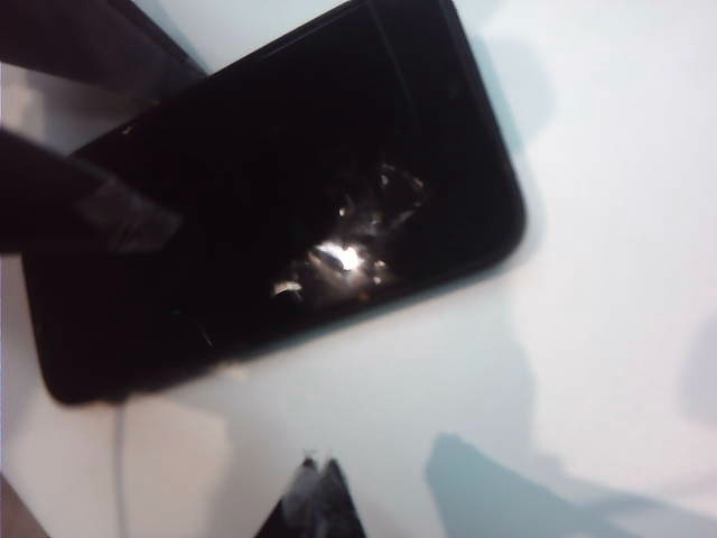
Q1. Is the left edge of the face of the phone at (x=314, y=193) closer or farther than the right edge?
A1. farther

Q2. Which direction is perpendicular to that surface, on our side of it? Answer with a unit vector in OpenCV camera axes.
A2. (-0.33, -0.01, -0.94)

